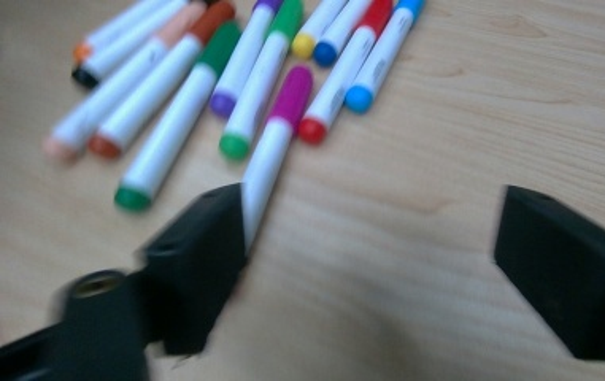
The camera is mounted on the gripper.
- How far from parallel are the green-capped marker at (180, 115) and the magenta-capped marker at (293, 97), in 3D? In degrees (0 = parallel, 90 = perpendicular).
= 2 degrees
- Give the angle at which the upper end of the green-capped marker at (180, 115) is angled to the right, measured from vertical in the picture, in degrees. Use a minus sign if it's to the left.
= 29
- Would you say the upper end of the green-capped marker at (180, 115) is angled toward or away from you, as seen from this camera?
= away from me
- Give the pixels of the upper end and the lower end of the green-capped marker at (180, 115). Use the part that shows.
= (233, 22) and (127, 209)
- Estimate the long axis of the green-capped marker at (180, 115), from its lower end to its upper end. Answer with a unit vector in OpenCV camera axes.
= x=0.24, y=-0.85, z=0.47
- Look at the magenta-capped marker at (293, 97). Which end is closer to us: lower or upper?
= the lower end
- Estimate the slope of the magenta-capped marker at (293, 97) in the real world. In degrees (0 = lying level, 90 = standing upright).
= 0 degrees
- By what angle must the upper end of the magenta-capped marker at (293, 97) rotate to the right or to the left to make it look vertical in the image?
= turn it to the left by 22 degrees
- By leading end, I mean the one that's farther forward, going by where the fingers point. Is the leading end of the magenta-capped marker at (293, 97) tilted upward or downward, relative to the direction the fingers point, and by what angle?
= upward by 40 degrees
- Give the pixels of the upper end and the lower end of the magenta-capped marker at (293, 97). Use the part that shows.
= (305, 65) and (281, 127)
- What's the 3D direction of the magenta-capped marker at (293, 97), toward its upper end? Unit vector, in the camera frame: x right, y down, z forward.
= x=0.26, y=-0.83, z=0.50
